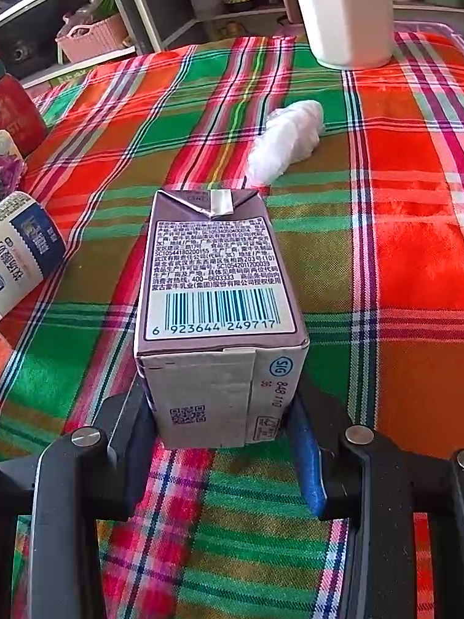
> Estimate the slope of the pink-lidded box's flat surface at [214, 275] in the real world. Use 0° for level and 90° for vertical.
17 degrees
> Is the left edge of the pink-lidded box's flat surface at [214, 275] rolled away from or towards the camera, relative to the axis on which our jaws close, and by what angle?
away from the camera by 2 degrees
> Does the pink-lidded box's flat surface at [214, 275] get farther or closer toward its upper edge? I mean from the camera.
farther
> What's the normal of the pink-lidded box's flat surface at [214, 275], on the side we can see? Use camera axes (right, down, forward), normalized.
x=0.00, y=-0.68, z=-0.73
